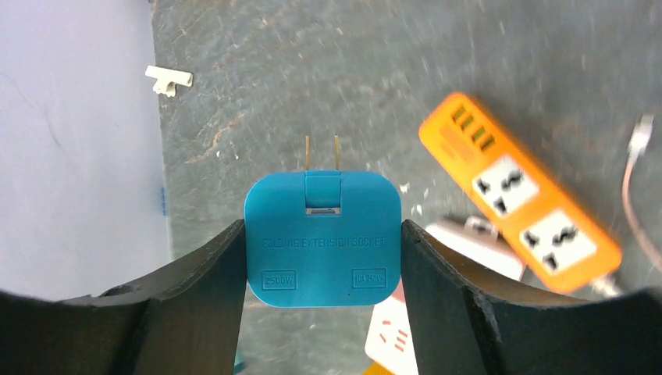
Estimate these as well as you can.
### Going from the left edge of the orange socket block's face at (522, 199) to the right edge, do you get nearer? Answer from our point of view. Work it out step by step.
Normal (right, down, forward): (-0.63, 0.13, -0.77)
Result: yes

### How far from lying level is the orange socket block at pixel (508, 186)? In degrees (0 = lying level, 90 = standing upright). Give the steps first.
Ends: upper (436, 108); lower (593, 281)
Axis, lower to upper (right, down, forward): (-0.54, -0.78, 0.32)
Up: (-0.62, 0.12, -0.77)
Result: 0°

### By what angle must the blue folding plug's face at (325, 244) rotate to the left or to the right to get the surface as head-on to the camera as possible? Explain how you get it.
Normal (right, down, forward): (0.02, 0.05, -1.00)
Result: 0°

